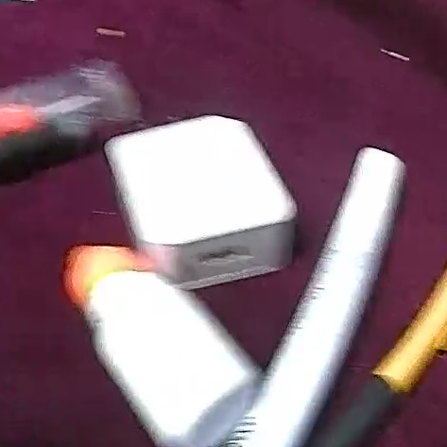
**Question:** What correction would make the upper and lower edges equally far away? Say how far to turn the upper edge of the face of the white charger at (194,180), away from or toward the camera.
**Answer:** Turn it toward the camera by 45 degrees.

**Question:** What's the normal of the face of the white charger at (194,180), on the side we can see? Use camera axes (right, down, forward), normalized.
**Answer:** x=0.00, y=-0.66, z=-0.75

